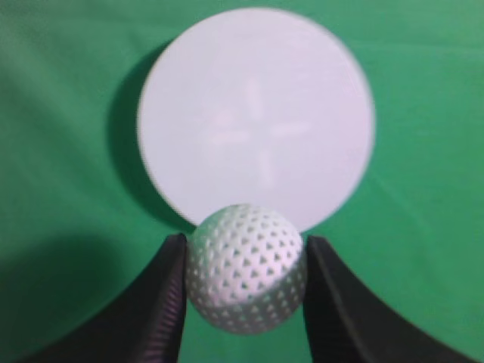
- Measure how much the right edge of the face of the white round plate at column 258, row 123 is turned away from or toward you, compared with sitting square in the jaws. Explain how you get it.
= Normal (right, down, forward): x=0.06, y=0.25, z=-0.97
Line between the fingertips: x=1.00, y=0.01, z=0.00
Result: 4 degrees away.
